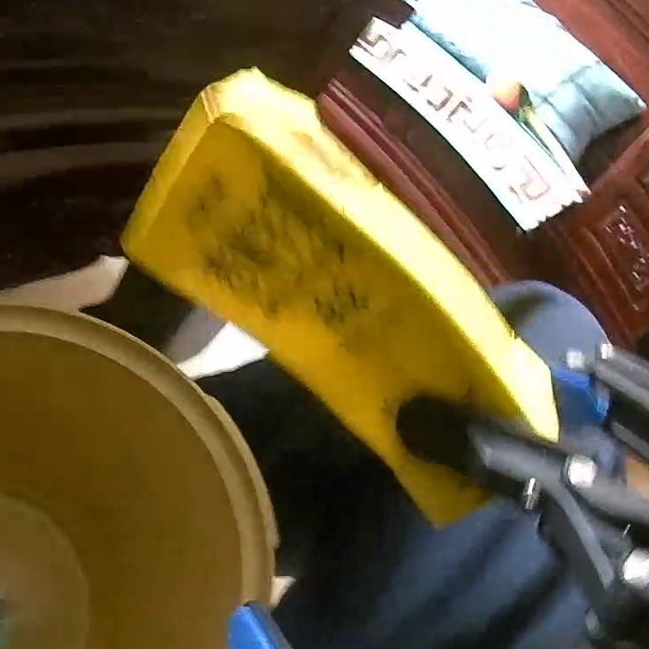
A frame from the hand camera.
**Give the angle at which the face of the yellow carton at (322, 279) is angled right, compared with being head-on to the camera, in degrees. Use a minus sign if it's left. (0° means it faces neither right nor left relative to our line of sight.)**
-8

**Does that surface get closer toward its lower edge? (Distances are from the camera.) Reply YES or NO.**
NO

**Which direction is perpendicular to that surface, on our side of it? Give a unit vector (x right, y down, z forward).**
x=-0.13, y=0.47, z=-0.87

